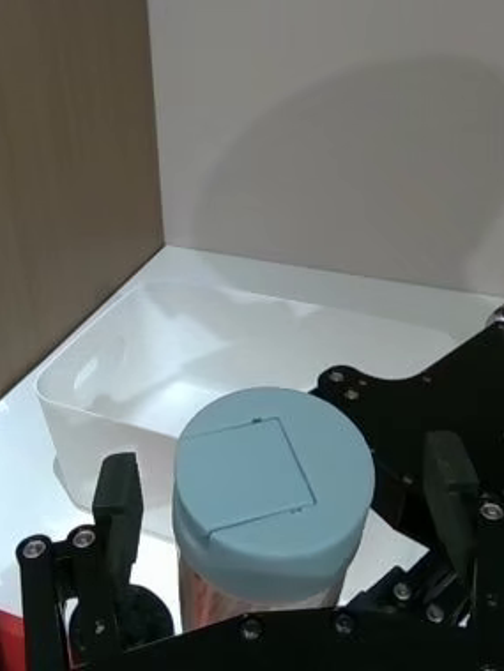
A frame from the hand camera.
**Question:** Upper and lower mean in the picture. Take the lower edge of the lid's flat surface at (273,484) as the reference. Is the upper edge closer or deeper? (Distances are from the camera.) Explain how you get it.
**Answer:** Normal (right, down, forward): [0.03, -0.75, -0.66]
Result: Deeper.

